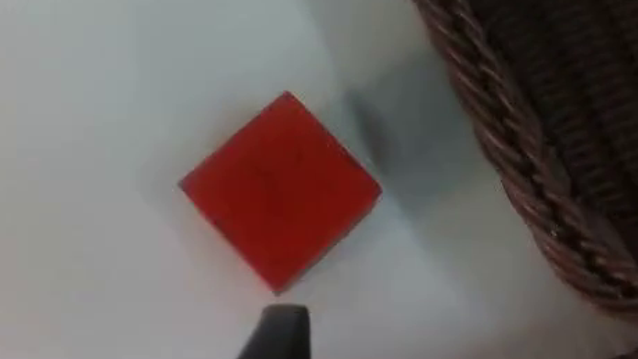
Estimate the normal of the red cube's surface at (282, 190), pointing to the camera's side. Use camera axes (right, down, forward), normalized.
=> x=0.00, y=-0.23, z=-0.97
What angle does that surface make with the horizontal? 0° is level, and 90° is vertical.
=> 1 deg
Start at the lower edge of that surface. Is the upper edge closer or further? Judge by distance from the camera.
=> further
